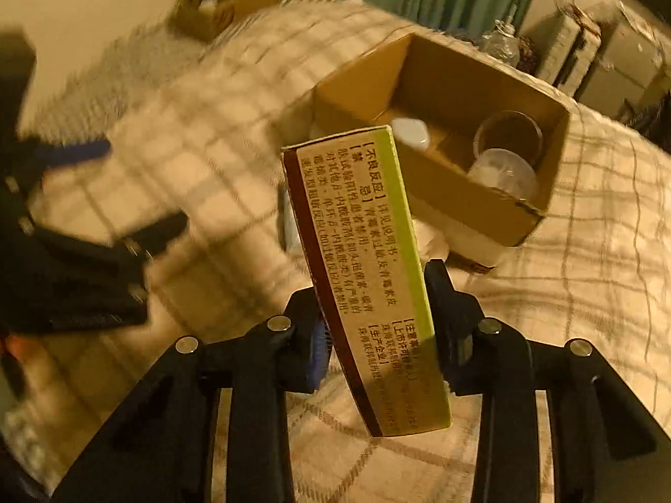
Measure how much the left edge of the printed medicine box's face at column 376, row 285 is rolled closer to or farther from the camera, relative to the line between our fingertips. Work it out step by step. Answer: Normal (right, down, forward): x=-0.19, y=0.27, z=-0.95
Line between the fingertips: x=0.99, y=0.02, z=-0.15
Result: Farther by 2°
